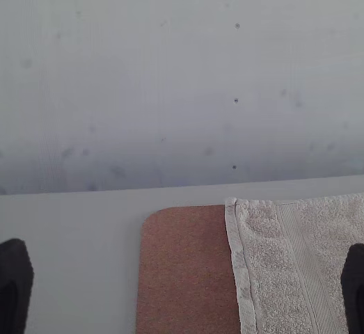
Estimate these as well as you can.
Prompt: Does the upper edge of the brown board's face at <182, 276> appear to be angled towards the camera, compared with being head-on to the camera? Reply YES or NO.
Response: NO

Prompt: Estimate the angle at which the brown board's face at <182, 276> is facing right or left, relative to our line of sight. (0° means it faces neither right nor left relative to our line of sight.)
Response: left by 3 degrees

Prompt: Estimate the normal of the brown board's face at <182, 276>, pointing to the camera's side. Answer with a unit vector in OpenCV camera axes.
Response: x=-0.04, y=-0.85, z=-0.53

